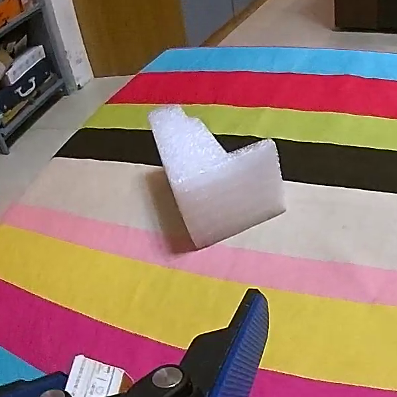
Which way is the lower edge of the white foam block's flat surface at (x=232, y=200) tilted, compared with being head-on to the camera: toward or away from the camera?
Away from the camera
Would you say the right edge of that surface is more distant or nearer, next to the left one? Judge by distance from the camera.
More distant
